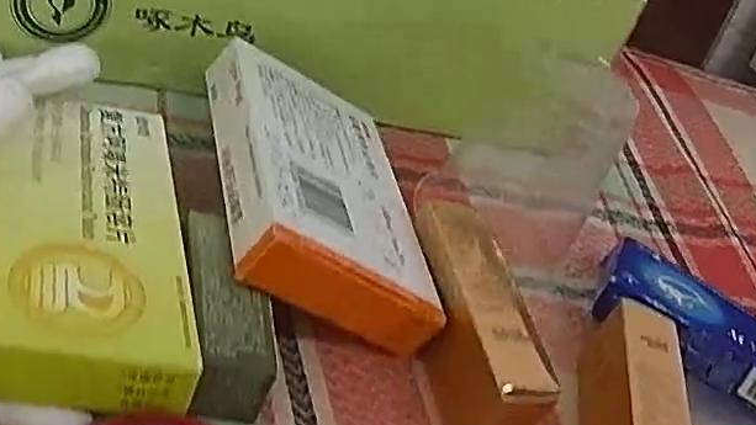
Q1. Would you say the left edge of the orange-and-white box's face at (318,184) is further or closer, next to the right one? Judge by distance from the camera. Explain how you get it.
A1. Normal (right, down, forward): x=0.65, y=-0.67, z=-0.37
Result: Closer.

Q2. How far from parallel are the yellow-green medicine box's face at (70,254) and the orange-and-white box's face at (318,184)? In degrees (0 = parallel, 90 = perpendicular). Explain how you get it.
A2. Normal (right, down, forward): x=0.37, y=-0.78, z=-0.50
Other normal: x=0.65, y=-0.67, z=-0.37
Result: 19°.

